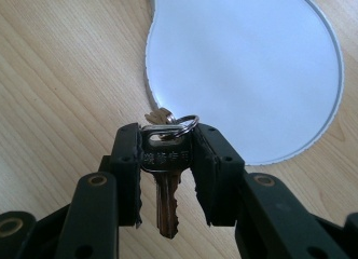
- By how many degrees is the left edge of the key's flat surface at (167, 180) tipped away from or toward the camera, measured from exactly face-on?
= 8 deg toward
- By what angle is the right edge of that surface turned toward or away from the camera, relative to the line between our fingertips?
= 2 deg away
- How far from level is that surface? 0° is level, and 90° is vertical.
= 6 deg
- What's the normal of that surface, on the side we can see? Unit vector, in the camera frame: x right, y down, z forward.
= [0.18, 0.00, -0.98]
